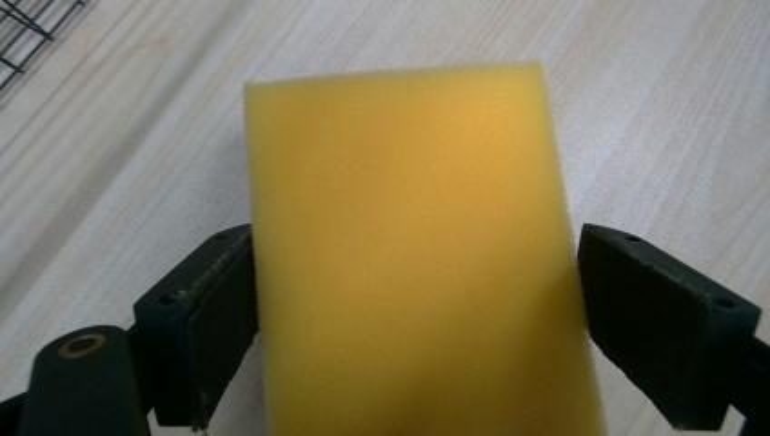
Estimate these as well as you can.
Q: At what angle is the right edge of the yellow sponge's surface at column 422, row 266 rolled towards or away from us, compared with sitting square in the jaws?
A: 3° away from us
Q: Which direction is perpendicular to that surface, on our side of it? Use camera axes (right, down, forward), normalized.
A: x=0.05, y=-0.13, z=-0.99
